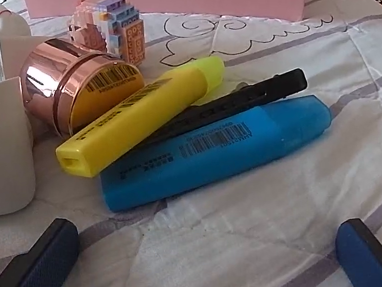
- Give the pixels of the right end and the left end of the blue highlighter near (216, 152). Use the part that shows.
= (329, 110) and (102, 192)
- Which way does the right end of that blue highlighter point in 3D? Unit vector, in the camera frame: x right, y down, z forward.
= (0.94, -0.32, 0.15)
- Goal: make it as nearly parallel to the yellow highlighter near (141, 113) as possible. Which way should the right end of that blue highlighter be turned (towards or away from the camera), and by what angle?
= turn it 31° away from the camera
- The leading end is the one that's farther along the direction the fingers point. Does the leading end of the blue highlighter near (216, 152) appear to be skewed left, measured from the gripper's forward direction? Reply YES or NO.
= NO
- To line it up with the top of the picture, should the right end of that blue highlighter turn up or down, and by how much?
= turn it 20° down
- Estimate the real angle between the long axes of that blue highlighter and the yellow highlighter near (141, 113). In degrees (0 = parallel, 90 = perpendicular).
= 40°
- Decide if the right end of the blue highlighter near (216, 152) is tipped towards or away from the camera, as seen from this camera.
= away
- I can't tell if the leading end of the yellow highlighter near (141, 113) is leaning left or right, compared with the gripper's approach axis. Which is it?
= right
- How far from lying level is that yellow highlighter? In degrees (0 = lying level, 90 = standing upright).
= 8°
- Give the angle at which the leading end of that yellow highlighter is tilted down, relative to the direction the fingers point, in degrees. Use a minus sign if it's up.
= -21
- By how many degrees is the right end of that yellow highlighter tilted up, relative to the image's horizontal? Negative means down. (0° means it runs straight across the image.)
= 36
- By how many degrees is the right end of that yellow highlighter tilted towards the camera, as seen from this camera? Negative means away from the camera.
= -43
